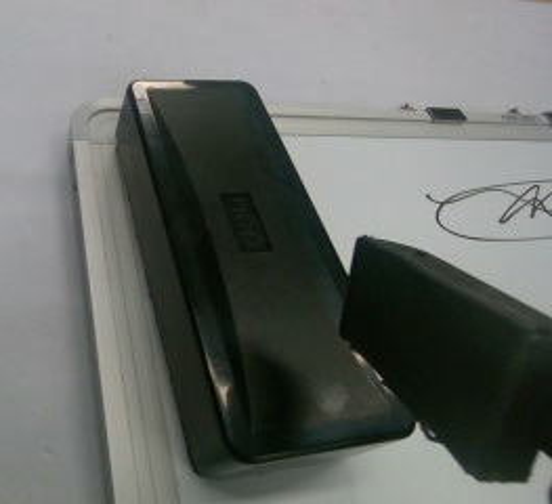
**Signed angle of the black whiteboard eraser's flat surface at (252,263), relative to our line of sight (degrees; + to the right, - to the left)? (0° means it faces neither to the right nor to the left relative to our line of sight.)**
25

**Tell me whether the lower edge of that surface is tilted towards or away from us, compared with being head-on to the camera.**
Towards

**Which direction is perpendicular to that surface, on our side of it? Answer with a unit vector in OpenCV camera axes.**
(0.40, -0.50, -0.77)

